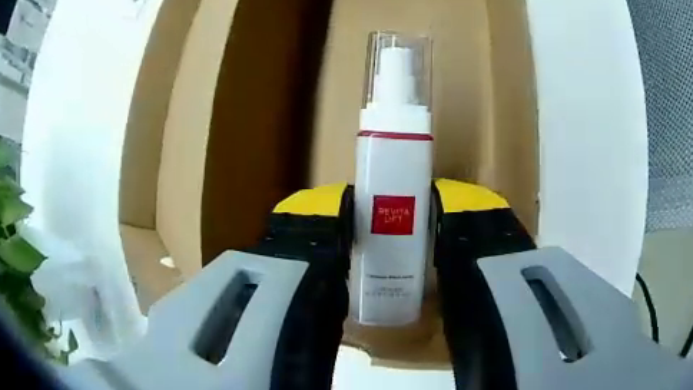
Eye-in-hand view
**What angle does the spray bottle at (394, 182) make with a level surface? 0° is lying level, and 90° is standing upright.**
2 deg

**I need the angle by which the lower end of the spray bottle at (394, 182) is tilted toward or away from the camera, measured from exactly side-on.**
away from the camera by 1 deg

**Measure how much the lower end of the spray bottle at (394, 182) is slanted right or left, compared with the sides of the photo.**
left by 3 deg

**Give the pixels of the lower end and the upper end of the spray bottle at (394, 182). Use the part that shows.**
(384, 326) and (402, 33)

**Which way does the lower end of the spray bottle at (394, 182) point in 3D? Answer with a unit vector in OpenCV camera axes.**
x=-0.09, y=0.99, z=0.06

